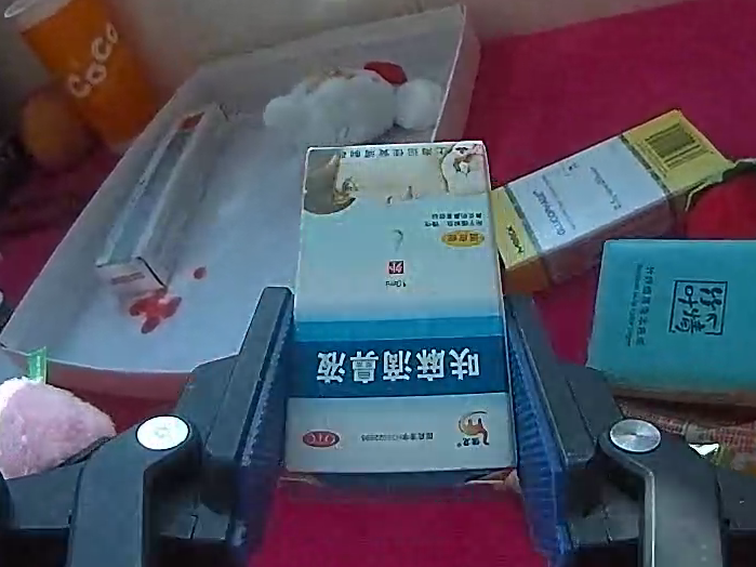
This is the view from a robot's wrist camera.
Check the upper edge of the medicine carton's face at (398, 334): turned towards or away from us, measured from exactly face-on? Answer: away from us
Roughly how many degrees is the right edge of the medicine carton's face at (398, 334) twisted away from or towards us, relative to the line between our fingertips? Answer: 2° towards us
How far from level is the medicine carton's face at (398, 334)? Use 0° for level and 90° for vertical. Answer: 26°
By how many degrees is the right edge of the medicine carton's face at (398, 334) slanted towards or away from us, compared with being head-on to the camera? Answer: 2° towards us
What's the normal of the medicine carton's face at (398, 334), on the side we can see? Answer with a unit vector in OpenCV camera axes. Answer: x=-0.06, y=-0.45, z=-0.89
